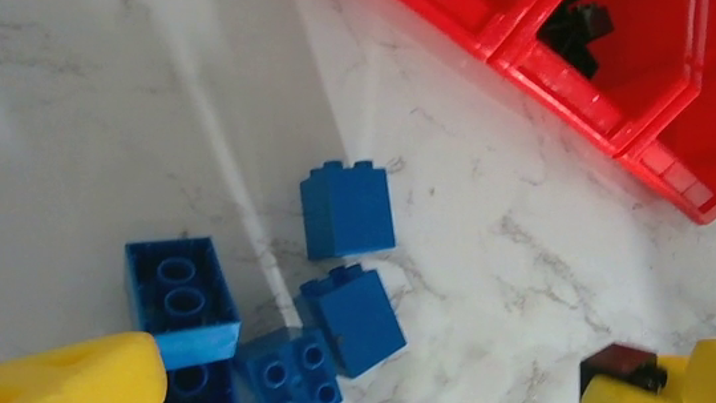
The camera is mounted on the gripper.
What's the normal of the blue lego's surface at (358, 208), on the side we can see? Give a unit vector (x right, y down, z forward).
x=0.45, y=-0.17, z=-0.87
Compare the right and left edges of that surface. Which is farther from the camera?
Right.
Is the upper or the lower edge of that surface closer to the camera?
Lower.
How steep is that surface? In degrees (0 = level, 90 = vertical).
1°.
